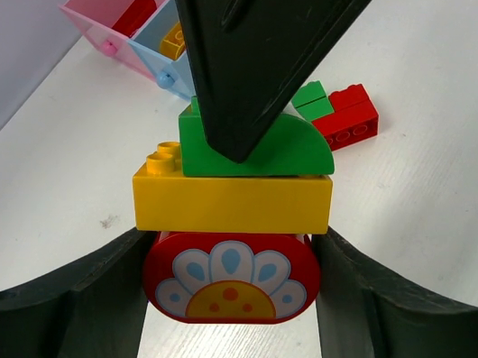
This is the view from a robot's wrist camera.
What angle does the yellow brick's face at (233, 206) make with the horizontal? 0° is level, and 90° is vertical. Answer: 46°
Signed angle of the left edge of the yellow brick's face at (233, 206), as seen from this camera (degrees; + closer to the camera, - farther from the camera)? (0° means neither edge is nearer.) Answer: -3
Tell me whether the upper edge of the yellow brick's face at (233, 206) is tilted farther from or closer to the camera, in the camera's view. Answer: Closer to the camera
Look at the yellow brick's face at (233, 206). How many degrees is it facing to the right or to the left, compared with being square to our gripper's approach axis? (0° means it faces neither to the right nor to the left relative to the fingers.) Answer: To the left by 1°
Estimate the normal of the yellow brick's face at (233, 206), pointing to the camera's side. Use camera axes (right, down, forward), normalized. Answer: (-0.04, 0.30, -0.95)
